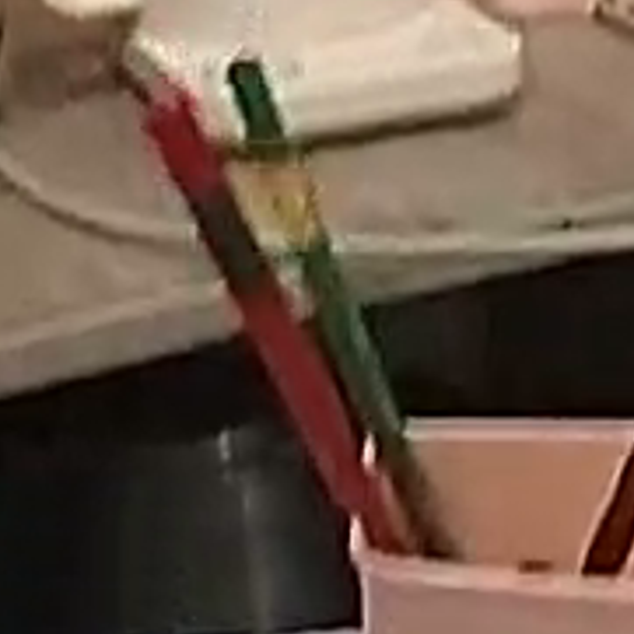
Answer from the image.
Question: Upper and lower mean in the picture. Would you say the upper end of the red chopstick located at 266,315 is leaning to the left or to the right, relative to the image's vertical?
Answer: Left

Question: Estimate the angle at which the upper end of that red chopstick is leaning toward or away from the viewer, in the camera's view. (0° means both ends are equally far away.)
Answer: Toward by 28°

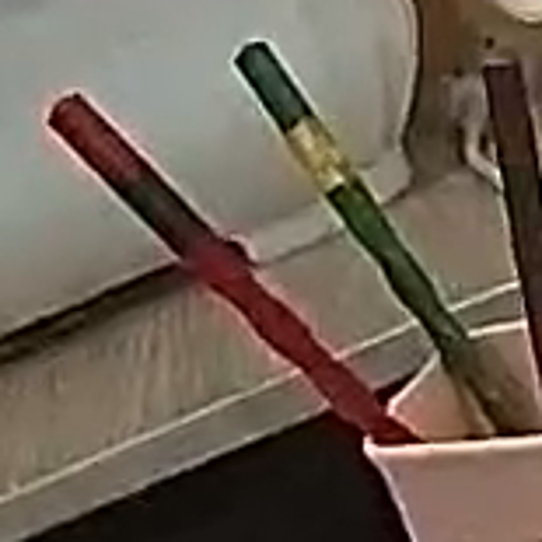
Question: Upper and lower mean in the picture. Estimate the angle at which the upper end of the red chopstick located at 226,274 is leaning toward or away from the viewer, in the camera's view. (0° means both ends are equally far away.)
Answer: Toward by 10°

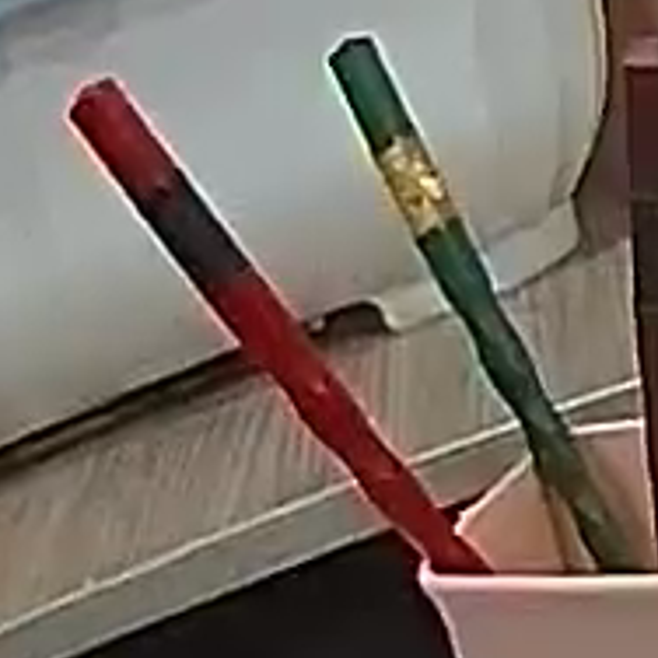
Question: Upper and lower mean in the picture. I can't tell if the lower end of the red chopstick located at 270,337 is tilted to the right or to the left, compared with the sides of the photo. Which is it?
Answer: Right

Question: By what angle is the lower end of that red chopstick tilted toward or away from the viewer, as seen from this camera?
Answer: Away by 6°

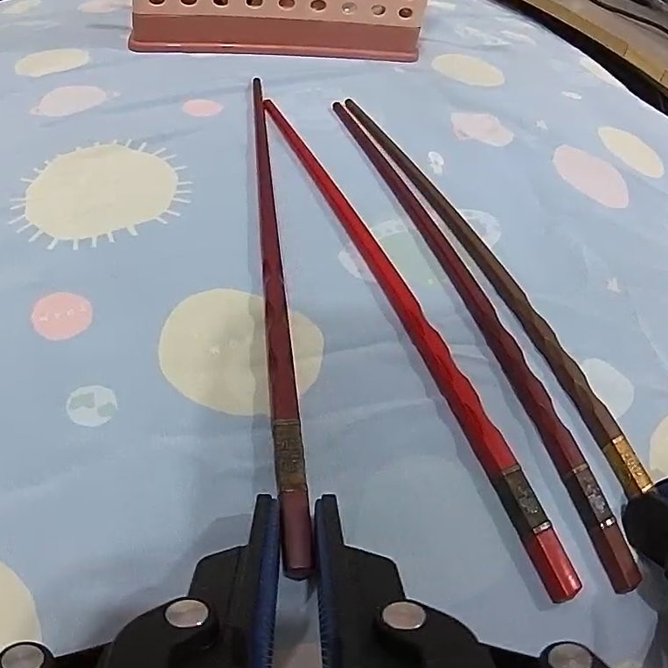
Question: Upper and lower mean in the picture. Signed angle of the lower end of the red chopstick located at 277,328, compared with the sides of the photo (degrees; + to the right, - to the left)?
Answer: 5

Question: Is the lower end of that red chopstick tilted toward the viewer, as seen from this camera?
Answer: Yep

